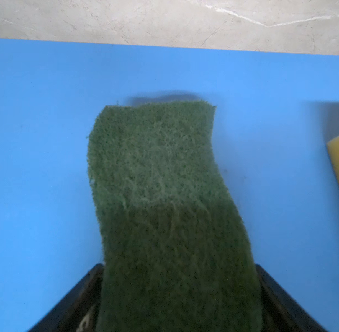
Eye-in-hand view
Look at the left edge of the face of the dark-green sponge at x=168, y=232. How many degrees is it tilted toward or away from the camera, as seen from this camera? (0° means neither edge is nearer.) 2 deg away
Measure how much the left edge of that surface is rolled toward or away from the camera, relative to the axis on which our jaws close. 0 deg
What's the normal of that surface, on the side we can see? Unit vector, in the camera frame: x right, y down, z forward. x=-0.03, y=-0.35, z=-0.94
